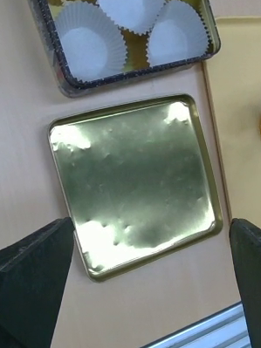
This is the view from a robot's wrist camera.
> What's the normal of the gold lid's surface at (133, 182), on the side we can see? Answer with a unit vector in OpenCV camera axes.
x=0.34, y=0.01, z=-0.94
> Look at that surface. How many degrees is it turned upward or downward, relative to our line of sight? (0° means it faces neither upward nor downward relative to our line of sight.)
2 degrees down
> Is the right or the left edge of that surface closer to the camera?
left
